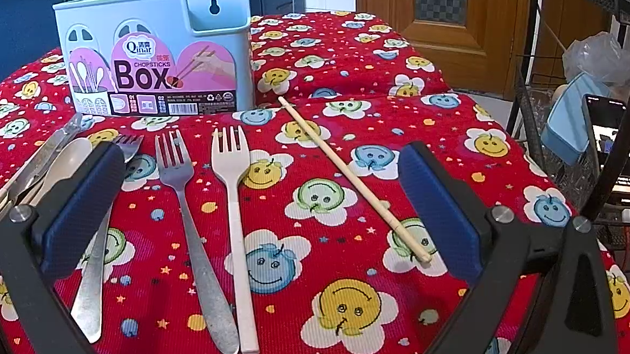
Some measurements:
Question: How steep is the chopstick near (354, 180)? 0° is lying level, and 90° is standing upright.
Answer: 1 degree.

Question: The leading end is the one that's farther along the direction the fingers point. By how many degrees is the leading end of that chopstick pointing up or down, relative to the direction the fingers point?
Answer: Up by 3 degrees.

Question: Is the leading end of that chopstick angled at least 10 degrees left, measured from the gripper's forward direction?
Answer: Yep.

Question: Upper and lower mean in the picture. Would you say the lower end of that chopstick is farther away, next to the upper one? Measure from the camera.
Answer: Nope.

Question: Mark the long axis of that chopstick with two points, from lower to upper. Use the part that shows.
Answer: (430, 262) and (279, 96)

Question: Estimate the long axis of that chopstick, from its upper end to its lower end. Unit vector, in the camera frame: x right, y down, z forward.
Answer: [0.44, 0.59, -0.67]

